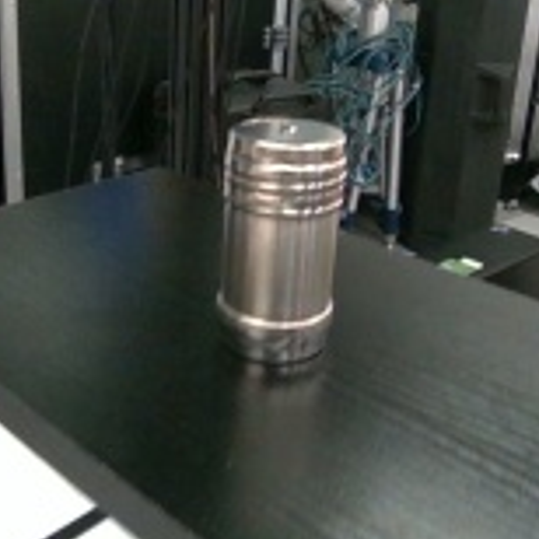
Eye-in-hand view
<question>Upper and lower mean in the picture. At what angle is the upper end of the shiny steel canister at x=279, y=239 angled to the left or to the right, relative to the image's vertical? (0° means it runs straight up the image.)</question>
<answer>to the right by 6 degrees</answer>
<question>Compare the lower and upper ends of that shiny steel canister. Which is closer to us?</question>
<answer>the upper end</answer>
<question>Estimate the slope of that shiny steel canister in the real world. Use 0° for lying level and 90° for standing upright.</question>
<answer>88 degrees</answer>
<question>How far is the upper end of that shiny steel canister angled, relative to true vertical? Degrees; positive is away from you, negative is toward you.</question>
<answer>2</answer>
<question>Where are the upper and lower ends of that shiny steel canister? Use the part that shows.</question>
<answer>x=292, y=118 and x=266, y=362</answer>
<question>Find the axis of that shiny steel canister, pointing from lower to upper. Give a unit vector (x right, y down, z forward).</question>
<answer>(0.09, -0.92, -0.39)</answer>
